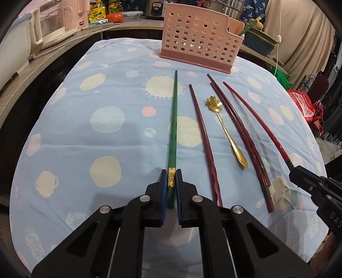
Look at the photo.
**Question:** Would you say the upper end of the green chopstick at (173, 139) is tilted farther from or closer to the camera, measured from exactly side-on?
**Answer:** farther

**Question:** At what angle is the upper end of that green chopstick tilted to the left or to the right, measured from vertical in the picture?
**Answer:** right by 3°

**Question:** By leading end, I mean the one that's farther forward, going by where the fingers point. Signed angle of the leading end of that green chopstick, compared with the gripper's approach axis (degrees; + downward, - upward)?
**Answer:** -40

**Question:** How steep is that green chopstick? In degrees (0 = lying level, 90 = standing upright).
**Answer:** 1°

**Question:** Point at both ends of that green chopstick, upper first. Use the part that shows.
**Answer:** (176, 70) and (169, 208)

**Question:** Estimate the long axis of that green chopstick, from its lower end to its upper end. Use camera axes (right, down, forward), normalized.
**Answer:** [0.05, -0.83, 0.56]

